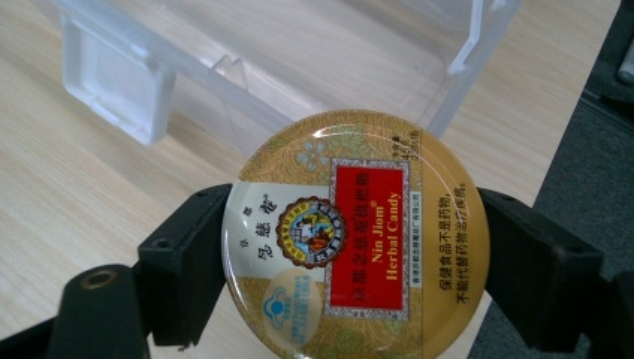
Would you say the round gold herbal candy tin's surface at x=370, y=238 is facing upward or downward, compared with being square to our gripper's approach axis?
up
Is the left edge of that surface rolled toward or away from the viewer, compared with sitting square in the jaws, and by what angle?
1 degree away
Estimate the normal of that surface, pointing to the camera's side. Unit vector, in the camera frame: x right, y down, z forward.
[-0.01, -0.17, -0.99]
